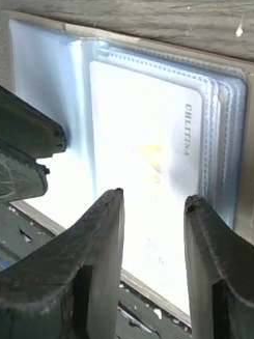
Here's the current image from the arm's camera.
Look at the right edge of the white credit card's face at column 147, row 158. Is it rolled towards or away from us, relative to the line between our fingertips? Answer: Towards us
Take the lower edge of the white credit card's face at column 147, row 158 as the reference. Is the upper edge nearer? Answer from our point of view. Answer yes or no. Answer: Yes
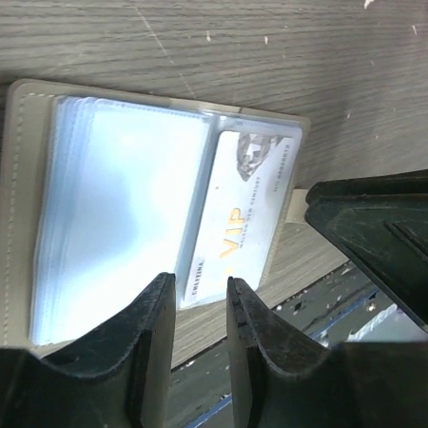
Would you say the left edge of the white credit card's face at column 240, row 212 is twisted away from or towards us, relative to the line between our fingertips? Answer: Towards us
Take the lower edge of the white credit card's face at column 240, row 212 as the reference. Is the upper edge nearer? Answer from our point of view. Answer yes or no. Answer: Yes
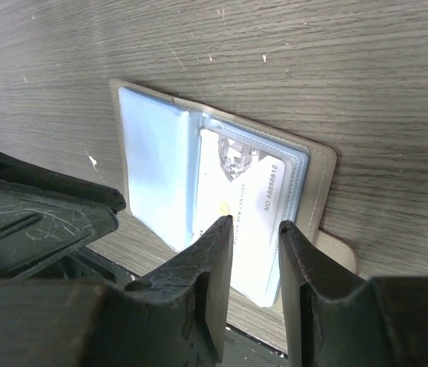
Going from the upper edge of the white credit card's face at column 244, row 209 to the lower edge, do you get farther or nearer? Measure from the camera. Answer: Farther
